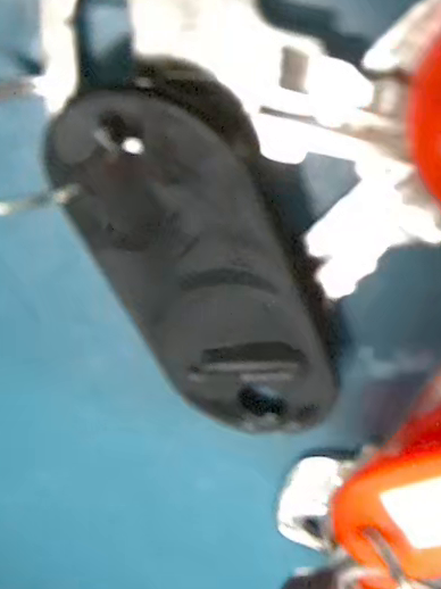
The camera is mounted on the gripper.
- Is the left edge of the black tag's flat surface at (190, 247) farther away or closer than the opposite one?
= Farther away
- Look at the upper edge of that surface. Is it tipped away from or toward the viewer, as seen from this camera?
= Toward
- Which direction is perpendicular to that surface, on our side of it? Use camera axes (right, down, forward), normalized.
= (-0.32, 0.64, -0.70)
